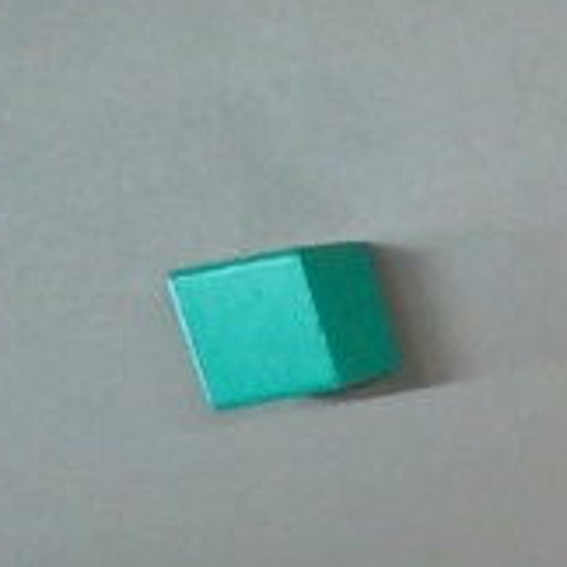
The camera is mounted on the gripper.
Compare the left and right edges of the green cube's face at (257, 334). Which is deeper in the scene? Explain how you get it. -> Normal (right, down, forward): x=-0.48, y=0.07, z=-0.87
Result: left
